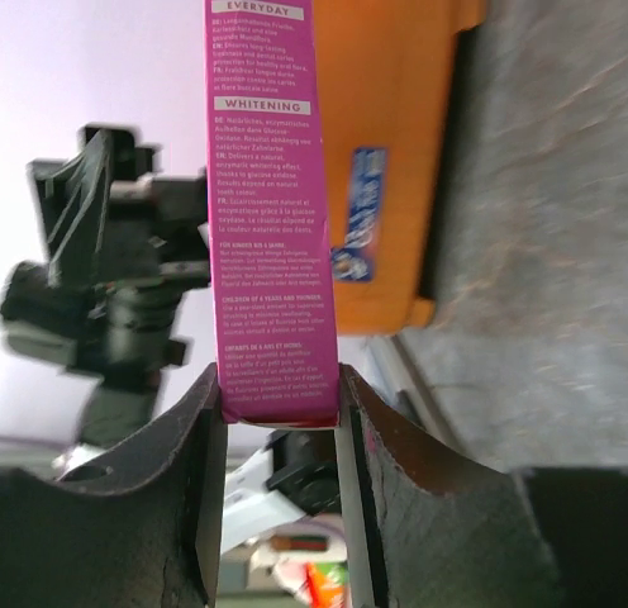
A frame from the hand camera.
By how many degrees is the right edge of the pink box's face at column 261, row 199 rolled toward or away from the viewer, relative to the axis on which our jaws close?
9° away from the viewer.
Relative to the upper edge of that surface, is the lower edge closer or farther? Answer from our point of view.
Closer.
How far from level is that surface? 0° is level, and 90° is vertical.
85°.
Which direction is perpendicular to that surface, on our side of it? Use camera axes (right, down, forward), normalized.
(0.21, -0.15, -0.97)
